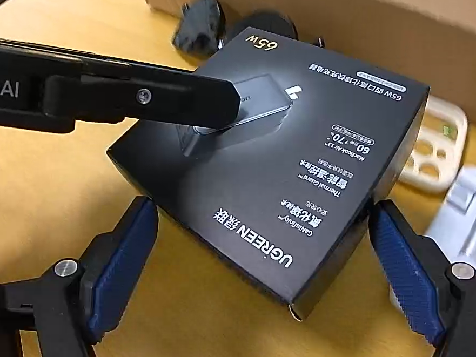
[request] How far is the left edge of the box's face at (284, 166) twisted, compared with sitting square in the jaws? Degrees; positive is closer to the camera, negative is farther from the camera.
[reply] -10
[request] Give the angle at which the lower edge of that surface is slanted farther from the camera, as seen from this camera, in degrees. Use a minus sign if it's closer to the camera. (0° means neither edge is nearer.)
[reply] -30
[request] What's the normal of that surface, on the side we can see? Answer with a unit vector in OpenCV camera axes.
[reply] [-0.23, -0.46, -0.86]
